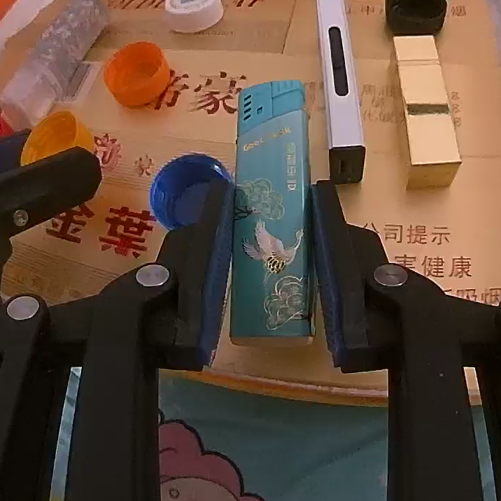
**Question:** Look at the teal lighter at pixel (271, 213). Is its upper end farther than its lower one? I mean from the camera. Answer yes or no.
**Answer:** yes

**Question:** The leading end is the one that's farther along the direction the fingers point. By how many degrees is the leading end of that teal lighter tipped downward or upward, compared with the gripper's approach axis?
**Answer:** 40 deg up

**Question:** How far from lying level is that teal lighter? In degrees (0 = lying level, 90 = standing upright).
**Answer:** 7 deg

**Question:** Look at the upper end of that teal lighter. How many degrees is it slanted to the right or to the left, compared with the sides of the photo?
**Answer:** 0 deg

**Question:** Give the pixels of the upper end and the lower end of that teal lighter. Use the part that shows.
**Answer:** (272, 80) and (270, 345)

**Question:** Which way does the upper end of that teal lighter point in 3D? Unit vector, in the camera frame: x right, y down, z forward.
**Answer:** [0.03, -0.97, 0.23]

